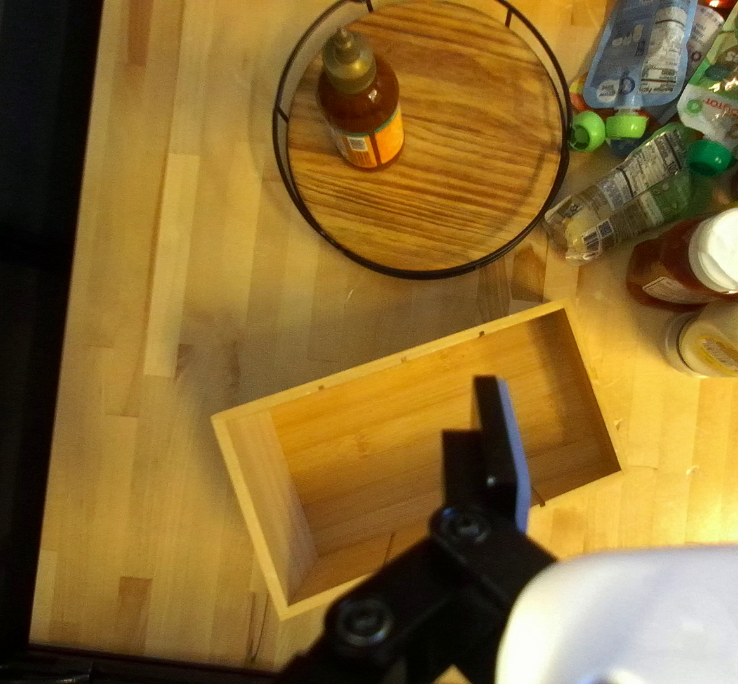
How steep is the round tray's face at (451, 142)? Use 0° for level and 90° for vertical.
1 degree
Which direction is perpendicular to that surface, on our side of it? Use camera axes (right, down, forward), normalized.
(-0.12, -0.03, -0.99)
